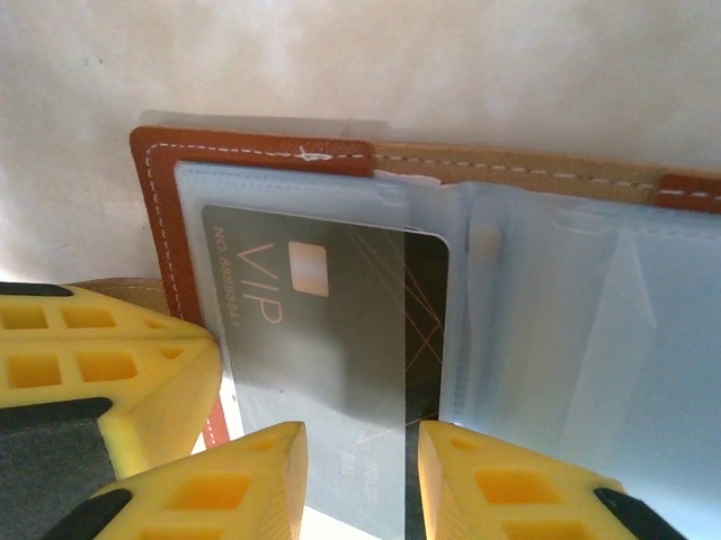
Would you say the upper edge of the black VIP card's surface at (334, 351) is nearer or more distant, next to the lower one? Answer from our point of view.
nearer
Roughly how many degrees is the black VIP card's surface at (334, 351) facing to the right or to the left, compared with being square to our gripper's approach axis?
left by 26 degrees
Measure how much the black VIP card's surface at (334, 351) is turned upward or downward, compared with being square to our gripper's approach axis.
0 degrees
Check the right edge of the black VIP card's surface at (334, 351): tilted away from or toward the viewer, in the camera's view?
toward
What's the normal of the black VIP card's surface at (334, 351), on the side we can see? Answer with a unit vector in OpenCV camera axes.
x=-0.43, y=0.39, z=-0.82
